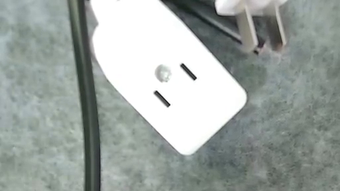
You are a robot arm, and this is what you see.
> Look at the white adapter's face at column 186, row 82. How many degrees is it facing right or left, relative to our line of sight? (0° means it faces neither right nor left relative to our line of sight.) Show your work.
Normal (right, down, forward): [-0.13, 0.02, -0.99]
Result: left by 4°
